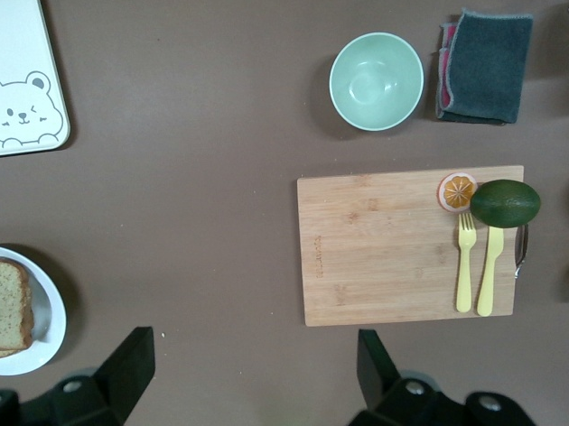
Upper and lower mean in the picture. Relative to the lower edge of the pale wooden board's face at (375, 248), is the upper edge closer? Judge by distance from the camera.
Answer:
Yes
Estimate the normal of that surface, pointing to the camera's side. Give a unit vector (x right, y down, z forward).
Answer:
(-0.02, 0.22, -0.98)
